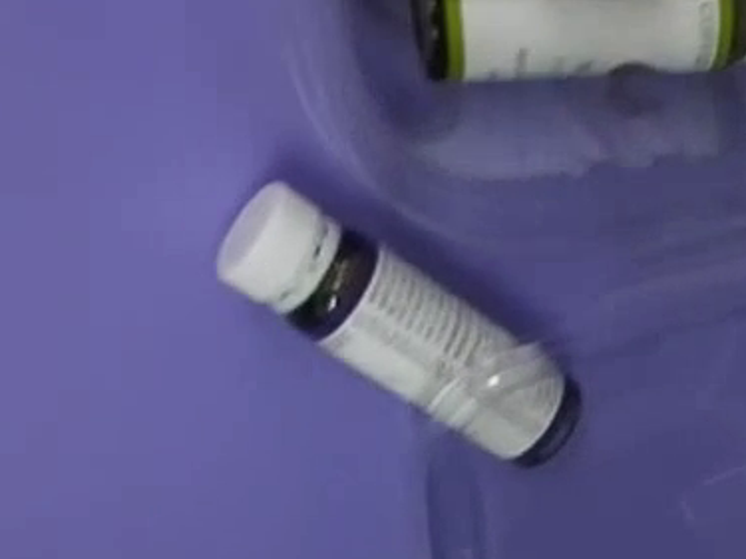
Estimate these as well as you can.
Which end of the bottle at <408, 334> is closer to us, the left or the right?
the left end
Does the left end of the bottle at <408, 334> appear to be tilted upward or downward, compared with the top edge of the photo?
upward
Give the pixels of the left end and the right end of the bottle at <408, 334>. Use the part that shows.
<235, 218> and <567, 440>
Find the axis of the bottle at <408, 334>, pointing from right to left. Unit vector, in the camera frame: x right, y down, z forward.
[-0.78, -0.53, -0.33]
